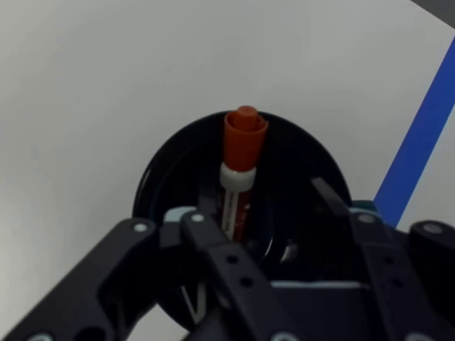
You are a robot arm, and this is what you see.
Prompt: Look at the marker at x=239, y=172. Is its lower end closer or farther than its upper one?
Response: farther

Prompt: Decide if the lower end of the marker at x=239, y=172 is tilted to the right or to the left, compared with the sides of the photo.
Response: left

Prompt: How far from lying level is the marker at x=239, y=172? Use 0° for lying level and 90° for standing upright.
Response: 43°

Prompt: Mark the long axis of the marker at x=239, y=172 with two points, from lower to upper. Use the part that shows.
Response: x=229, y=239 and x=249, y=106

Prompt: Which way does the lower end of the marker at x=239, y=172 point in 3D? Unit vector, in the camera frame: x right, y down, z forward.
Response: [-0.10, 0.81, 0.58]

